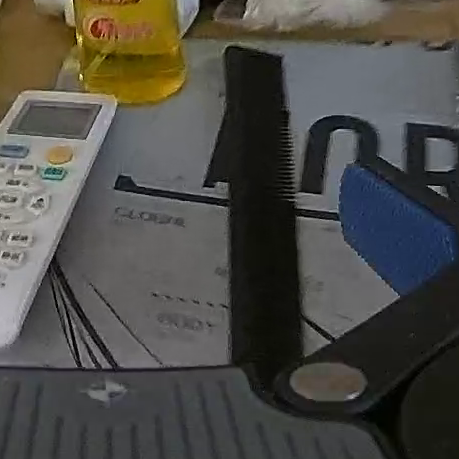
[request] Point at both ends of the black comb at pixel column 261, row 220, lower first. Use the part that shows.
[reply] column 266, row 393 and column 250, row 45
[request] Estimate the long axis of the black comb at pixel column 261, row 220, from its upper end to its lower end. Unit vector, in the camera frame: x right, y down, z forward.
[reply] x=0.02, y=0.79, z=-0.61
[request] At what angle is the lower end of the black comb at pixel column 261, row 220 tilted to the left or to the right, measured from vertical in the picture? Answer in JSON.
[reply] {"direction": "right", "degrees": 3}
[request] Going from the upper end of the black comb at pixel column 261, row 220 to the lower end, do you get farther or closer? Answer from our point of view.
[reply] Closer
